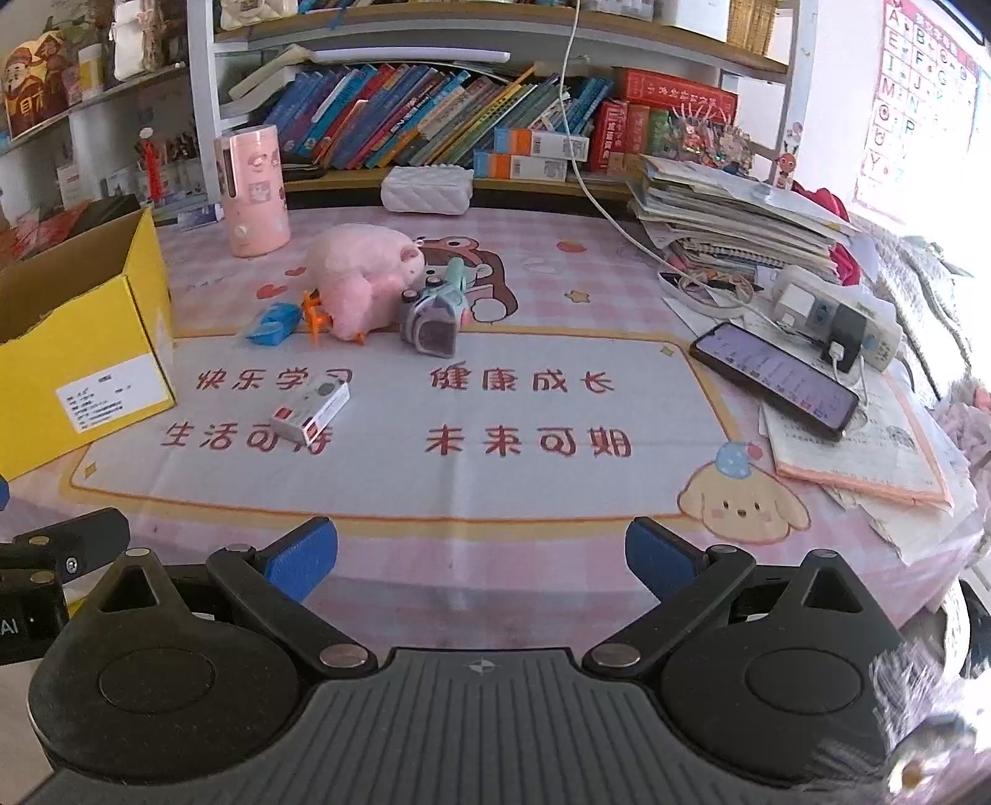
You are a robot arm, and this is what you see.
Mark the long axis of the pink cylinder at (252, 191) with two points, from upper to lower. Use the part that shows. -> (246, 129) and (262, 254)
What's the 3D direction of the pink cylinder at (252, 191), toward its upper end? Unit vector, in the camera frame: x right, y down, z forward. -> (0.08, -0.75, -0.65)
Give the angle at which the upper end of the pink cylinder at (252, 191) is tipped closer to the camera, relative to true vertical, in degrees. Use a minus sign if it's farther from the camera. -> 0
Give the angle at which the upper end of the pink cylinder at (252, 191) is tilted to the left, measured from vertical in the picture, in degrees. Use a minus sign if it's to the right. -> 7
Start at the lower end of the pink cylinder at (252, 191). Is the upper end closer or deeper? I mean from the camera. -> closer
